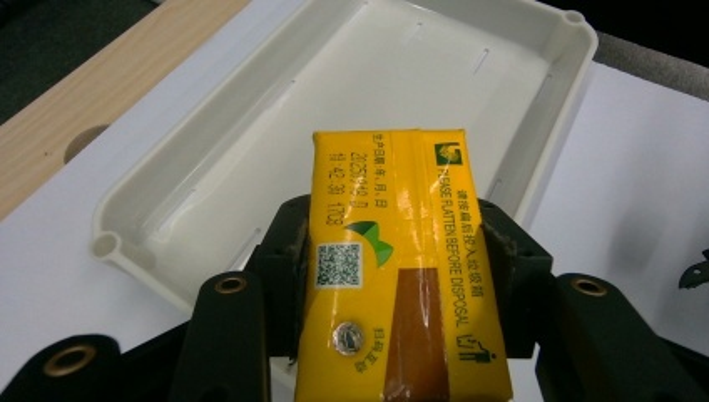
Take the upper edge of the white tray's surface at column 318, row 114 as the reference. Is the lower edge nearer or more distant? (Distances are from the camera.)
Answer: nearer
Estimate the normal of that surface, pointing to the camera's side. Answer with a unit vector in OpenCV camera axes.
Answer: [0.01, -0.42, -0.91]
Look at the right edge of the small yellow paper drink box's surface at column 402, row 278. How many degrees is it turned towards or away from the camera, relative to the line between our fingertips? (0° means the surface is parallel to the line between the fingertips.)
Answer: 0 degrees
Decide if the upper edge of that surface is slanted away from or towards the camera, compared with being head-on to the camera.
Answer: away
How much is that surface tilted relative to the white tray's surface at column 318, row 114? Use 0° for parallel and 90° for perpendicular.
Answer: 1 degree
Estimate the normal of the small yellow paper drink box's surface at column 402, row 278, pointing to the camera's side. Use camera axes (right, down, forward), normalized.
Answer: [0.00, -0.44, -0.90]
